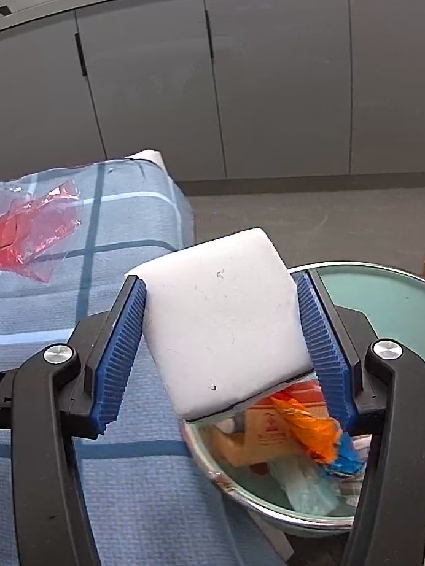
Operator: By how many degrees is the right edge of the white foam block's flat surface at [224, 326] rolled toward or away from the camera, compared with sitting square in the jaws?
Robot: 3 degrees toward
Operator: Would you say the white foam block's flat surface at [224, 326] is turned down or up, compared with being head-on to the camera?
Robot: up
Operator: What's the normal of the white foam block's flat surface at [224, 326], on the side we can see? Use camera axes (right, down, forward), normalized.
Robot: [-0.06, -0.42, -0.91]
